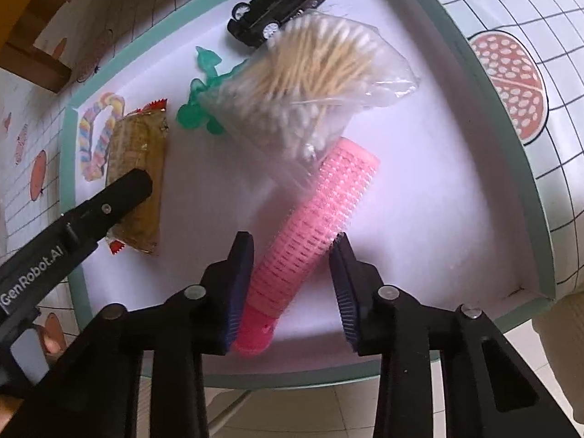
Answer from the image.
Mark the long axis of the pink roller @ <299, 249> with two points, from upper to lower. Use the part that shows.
<359, 145> and <233, 348>
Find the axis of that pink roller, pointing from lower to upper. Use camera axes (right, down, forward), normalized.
x=0.51, y=-0.86, z=-0.10
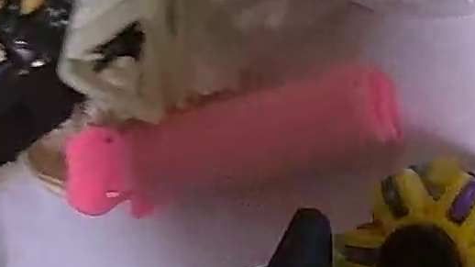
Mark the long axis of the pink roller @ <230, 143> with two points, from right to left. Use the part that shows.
<398, 98> and <63, 186>
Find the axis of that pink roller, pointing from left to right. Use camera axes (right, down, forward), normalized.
x=0.83, y=-0.22, z=-0.51
